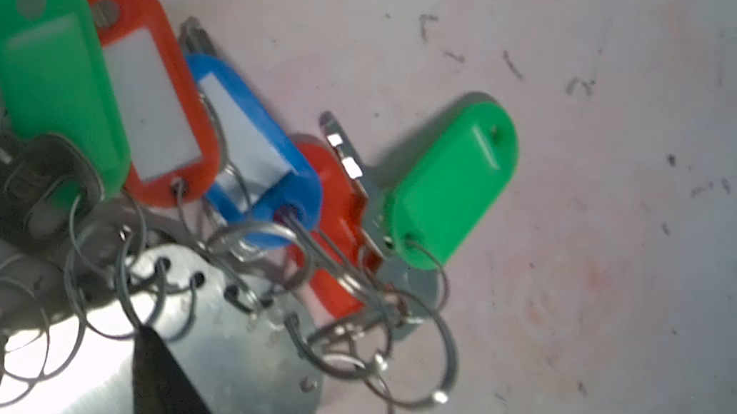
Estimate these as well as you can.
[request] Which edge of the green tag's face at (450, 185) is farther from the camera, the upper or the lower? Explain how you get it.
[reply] Normal (right, down, forward): [0.73, 0.22, -0.65]
Result: lower
